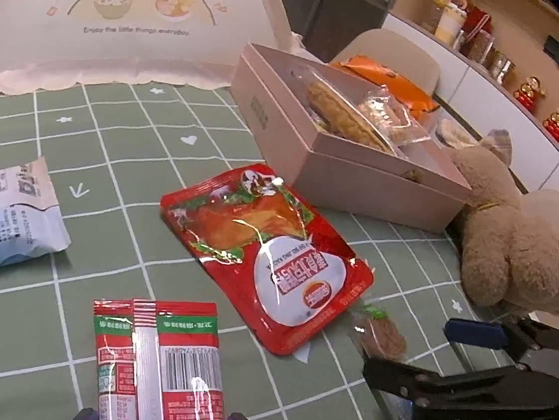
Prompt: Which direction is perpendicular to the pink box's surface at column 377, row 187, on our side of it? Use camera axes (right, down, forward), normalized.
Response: (0.28, 0.67, -0.69)

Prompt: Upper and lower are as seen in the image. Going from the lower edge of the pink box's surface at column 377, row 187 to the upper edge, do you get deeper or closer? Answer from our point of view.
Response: Closer.

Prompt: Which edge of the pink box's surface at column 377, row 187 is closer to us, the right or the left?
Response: Left.

